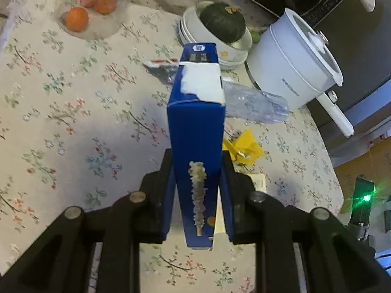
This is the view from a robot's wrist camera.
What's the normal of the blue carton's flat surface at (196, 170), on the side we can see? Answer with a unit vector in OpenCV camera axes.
x=-0.02, y=0.65, z=-0.76
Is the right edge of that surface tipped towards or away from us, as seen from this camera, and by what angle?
1° towards
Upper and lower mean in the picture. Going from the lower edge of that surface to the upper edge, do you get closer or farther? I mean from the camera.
closer
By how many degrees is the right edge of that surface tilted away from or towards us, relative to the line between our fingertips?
1° towards
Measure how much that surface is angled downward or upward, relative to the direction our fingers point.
14° down
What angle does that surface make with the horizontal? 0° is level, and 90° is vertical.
70°
